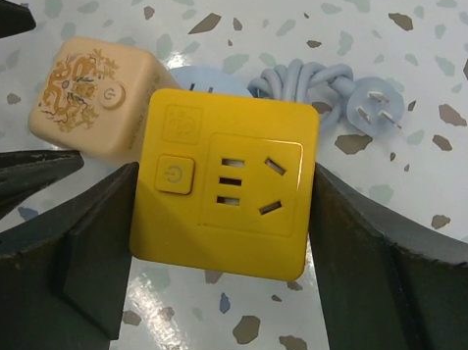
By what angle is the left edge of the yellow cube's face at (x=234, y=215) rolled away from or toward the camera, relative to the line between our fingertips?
away from the camera by 3 degrees
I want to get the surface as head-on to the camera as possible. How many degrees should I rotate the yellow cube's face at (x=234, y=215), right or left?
turn it right by 1 degree
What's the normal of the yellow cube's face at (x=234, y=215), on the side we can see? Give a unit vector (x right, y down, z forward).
x=-0.03, y=0.02, z=-1.00
